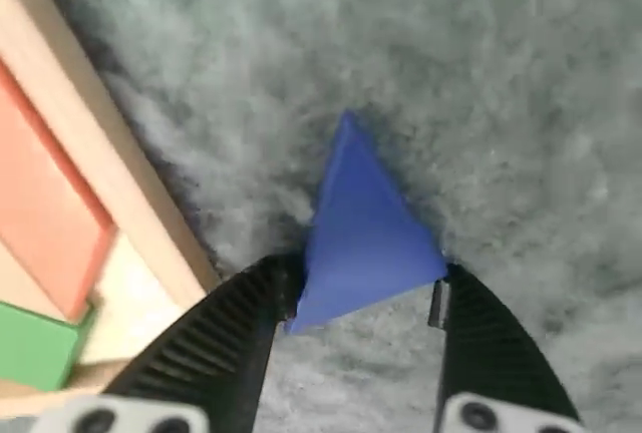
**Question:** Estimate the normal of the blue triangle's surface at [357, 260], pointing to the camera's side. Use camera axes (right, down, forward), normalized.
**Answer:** [0.01, 0.59, -0.81]

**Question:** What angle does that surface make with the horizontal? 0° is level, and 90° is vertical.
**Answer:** 3°

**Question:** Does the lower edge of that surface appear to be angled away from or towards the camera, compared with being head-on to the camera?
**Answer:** away

